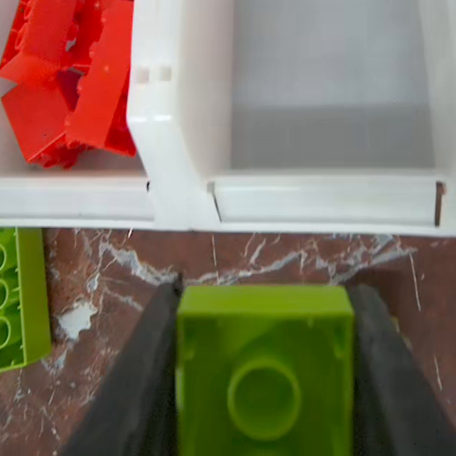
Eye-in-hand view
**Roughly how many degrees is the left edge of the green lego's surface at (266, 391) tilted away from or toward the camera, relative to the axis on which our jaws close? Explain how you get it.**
Normal (right, down, forward): (-0.02, 0.34, -0.94)
Line between the fingertips: (1.00, 0.00, -0.05)
Result: toward the camera by 2°

